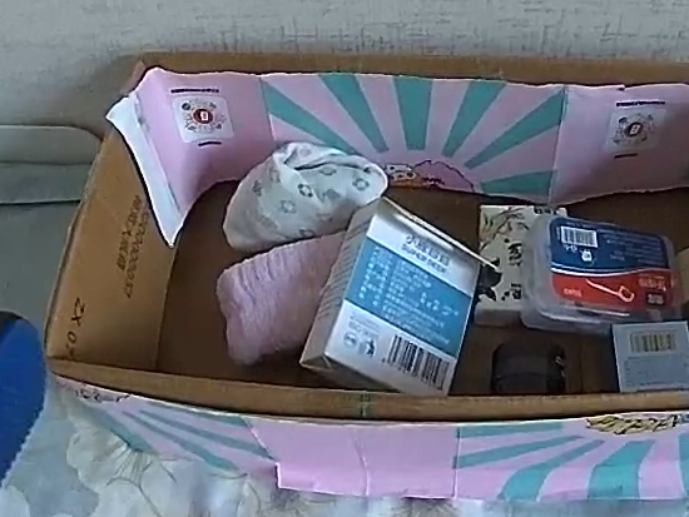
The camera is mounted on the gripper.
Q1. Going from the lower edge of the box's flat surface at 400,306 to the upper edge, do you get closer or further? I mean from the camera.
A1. Further

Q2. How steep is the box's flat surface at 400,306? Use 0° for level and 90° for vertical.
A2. 36 degrees

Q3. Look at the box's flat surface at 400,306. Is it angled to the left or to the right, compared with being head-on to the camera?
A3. Right

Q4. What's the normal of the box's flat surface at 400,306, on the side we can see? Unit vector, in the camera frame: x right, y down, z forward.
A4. (0.48, -0.26, -0.84)

